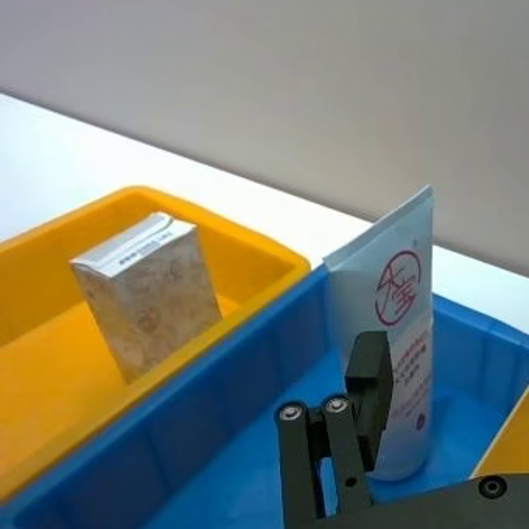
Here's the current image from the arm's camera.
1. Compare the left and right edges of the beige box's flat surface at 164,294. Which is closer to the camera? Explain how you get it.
Normal (right, down, forward): [0.71, 0.30, -0.63]
Result: the left edge
